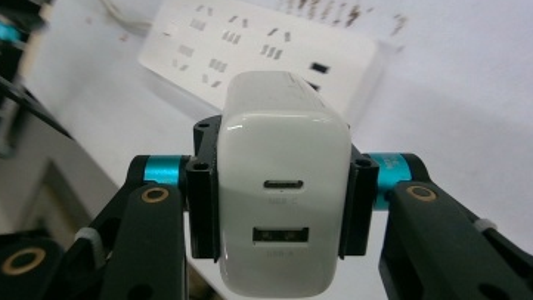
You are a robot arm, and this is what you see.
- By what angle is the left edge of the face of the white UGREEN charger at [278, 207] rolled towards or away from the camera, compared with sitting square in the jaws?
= Away by 2°.
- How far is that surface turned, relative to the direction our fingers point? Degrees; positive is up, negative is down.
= 1
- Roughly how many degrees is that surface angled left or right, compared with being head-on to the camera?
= Right by 6°.
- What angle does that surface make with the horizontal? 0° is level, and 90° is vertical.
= 42°.
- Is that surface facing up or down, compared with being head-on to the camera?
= Down.
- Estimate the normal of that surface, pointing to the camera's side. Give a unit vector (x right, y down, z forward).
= (0.06, 0.37, -0.93)
